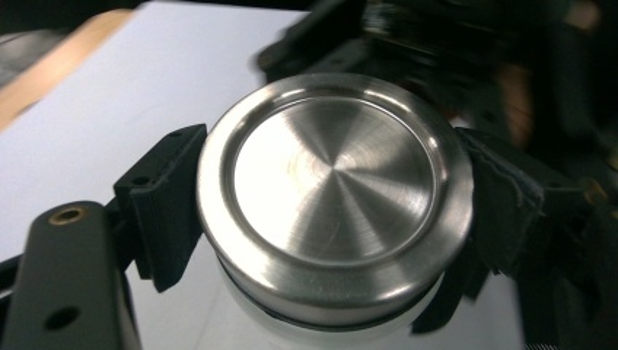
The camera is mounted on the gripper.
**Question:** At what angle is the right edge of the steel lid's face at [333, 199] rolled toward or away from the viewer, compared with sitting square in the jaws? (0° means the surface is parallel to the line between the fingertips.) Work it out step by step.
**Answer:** Normal (right, down, forward): x=0.00, y=-0.50, z=-0.87
Line between the fingertips: x=1.00, y=0.00, z=0.00
Result: 0 degrees

